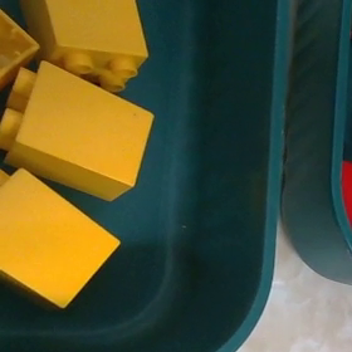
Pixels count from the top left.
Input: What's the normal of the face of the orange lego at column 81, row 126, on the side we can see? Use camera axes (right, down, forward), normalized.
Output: x=0.36, y=-0.23, z=-0.90
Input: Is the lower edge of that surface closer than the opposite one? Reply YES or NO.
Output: YES
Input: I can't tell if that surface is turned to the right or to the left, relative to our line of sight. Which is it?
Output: To the right
